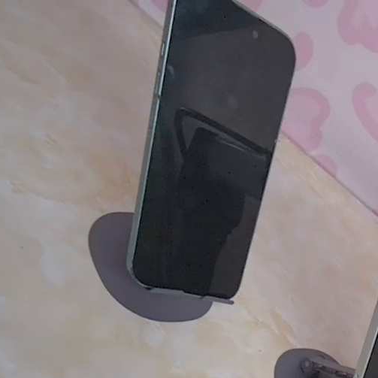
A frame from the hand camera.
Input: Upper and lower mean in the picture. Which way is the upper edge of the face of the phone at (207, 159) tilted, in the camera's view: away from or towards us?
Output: towards
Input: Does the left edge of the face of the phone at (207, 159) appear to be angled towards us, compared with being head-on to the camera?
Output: yes
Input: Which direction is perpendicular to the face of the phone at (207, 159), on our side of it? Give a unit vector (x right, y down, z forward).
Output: [0.33, 0.23, -0.91]
